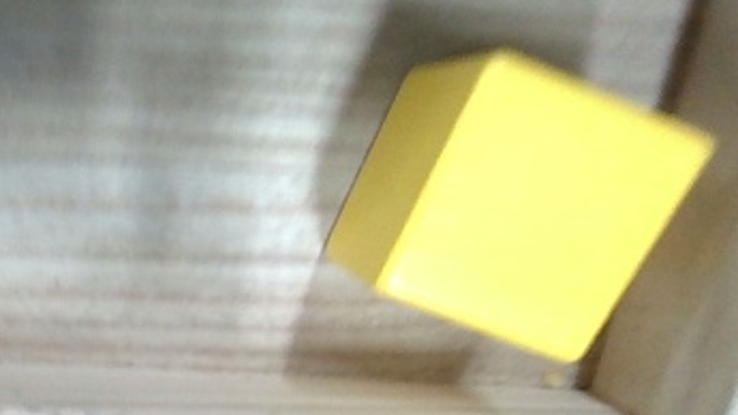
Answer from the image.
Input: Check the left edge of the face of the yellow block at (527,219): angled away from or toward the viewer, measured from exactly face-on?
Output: toward
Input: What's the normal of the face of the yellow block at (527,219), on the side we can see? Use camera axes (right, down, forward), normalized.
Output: [0.30, 0.04, -0.95]
